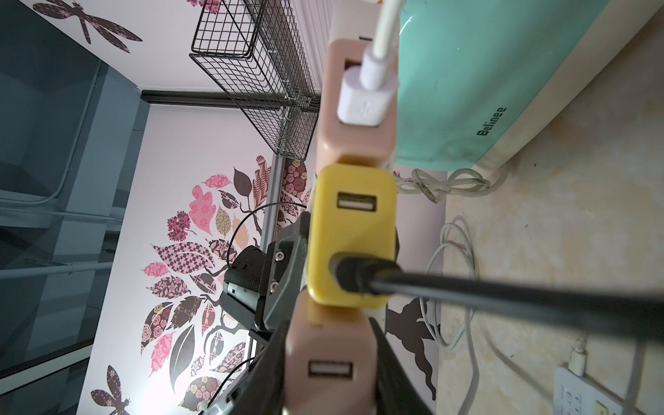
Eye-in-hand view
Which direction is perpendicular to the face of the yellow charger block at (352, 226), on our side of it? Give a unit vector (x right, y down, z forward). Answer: [0.02, -0.07, -1.00]
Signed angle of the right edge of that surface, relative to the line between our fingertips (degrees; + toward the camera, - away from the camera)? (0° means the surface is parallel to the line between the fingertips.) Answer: 1
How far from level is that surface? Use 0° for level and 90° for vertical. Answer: 82°
